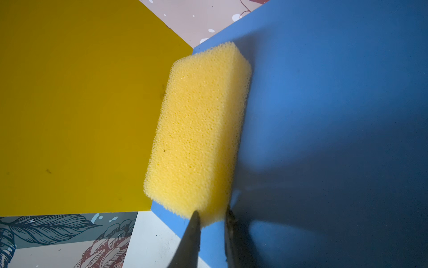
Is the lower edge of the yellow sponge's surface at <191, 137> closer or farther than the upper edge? closer
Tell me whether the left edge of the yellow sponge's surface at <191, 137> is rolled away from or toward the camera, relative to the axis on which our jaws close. away
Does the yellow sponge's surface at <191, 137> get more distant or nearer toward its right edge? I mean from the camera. nearer
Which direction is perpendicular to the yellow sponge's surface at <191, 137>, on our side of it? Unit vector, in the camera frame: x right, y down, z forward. [-0.58, -0.21, -0.79]
